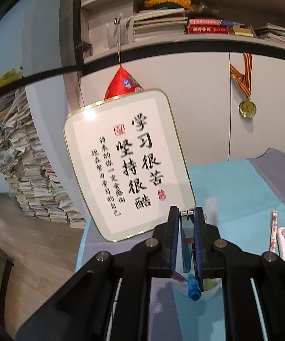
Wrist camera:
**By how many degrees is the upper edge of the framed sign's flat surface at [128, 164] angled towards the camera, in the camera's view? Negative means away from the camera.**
5

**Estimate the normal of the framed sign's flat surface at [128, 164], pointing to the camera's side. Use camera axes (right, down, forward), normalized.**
x=0.07, y=0.12, z=-0.99

